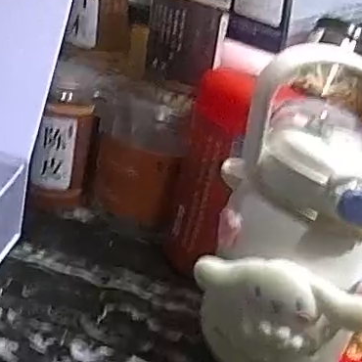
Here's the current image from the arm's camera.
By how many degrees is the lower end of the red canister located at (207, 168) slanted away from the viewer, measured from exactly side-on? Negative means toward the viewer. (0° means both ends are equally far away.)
13
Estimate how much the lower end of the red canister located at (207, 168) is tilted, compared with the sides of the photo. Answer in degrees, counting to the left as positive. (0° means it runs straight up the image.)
13
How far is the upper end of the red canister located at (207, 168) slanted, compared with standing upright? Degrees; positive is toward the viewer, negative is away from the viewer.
-4
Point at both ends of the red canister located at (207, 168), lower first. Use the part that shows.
(179, 271) and (227, 65)
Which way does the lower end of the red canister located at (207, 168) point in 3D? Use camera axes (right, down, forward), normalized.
(-0.26, 0.93, 0.26)
